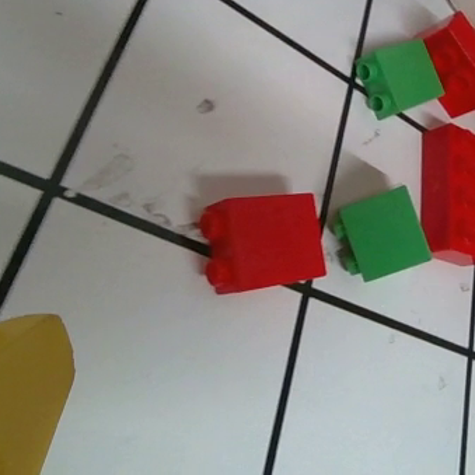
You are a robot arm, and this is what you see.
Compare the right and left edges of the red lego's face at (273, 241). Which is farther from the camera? Right
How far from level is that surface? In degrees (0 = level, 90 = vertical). 2 degrees
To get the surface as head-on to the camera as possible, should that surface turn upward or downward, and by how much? Turn it 10 degrees down
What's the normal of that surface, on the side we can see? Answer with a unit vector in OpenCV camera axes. [0.46, -0.16, -0.87]
